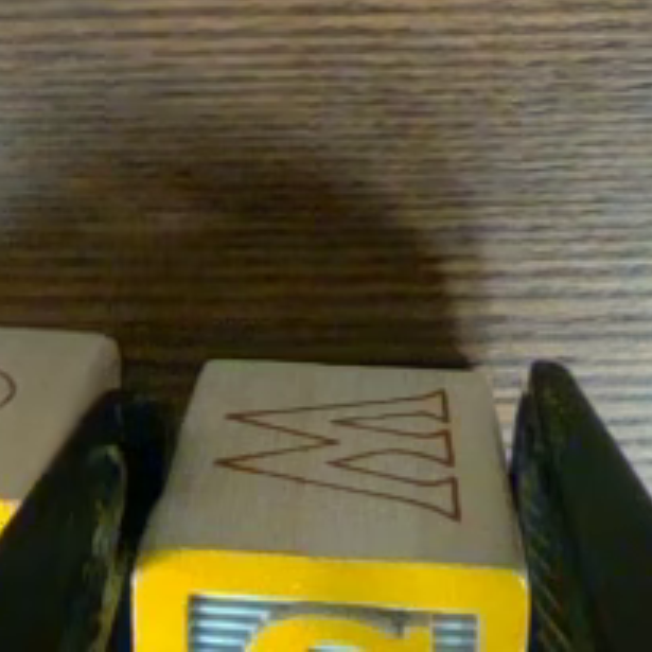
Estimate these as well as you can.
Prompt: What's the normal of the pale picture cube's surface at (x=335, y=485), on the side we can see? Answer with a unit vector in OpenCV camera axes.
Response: (0.03, -0.90, -0.44)

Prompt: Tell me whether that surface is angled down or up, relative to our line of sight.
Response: up

